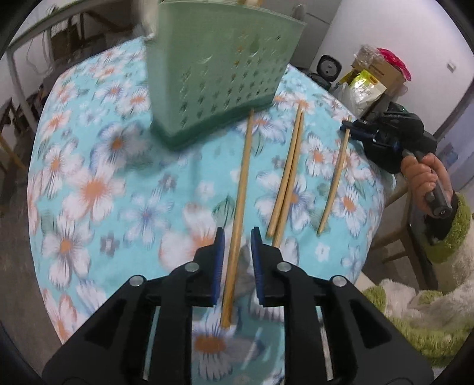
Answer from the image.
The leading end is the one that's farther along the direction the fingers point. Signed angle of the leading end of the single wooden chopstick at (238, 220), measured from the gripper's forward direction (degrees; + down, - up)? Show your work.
Ends: upper (251, 110); lower (224, 327)
Axis, lower to upper (right, down, forward): [0.12, -0.85, 0.51]
Fingers: [-0.01, -0.29, 0.96]
Result: -42
